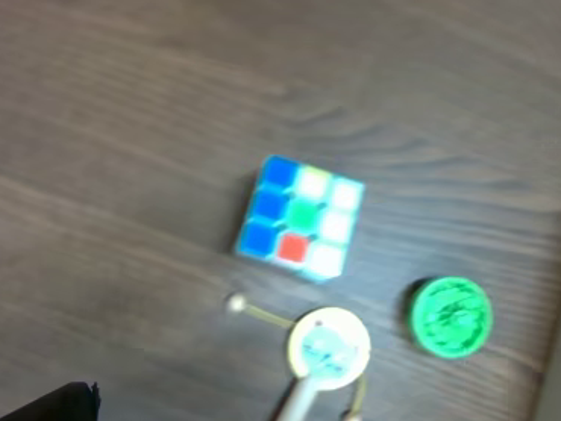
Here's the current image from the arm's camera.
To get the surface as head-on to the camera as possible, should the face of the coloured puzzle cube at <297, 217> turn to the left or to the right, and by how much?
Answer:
Turn it 7 degrees to the left
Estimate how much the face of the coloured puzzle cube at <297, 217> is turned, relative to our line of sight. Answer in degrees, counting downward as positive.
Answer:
-9
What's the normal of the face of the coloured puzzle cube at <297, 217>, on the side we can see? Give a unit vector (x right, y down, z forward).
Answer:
x=0.08, y=-0.16, z=-0.98
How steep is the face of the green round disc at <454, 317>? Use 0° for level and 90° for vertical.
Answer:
3 degrees
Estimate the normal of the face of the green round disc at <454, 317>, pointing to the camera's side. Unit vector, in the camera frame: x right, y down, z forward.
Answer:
x=0.04, y=-0.14, z=-0.99
